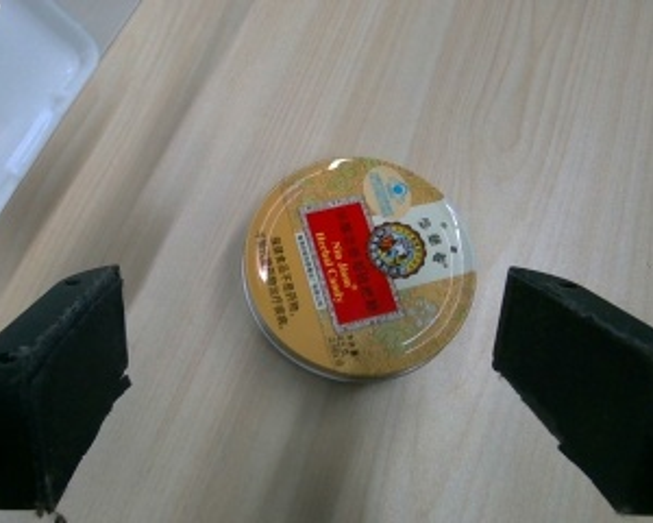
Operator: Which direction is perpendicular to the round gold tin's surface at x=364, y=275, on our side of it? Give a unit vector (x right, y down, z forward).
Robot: (0.12, -0.34, -0.93)
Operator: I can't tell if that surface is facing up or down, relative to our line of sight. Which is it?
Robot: up
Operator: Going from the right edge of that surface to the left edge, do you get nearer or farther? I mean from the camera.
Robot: nearer
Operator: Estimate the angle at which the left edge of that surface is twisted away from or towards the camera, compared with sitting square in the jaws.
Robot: 0 degrees
